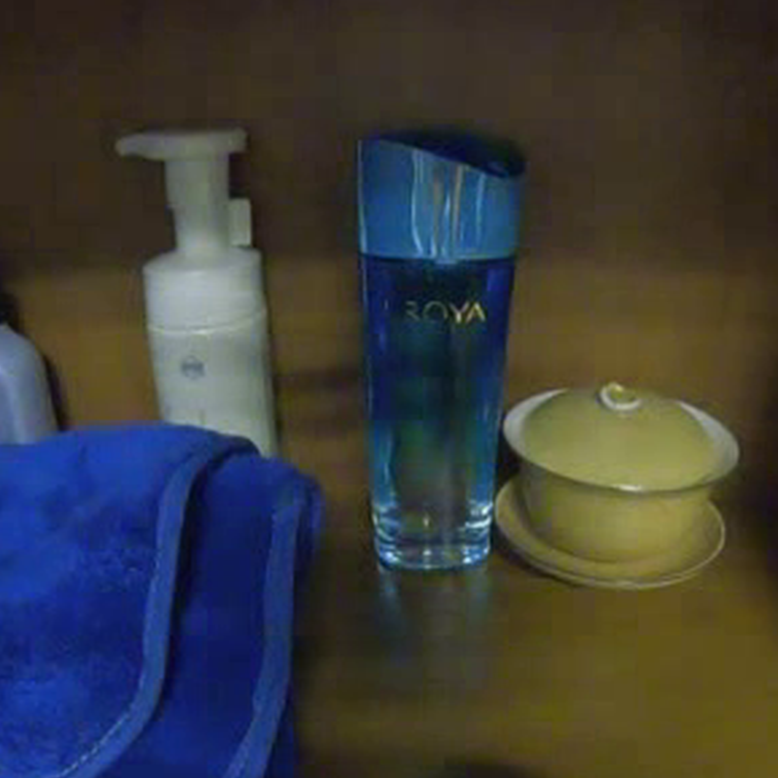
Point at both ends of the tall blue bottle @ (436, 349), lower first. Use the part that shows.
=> (427, 569) and (452, 130)
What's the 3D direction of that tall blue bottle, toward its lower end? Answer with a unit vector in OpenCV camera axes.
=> x=0.00, y=0.88, z=0.47
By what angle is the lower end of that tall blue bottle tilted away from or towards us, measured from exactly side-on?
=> away by 27°
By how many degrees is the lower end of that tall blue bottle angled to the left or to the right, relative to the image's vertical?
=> left by 3°
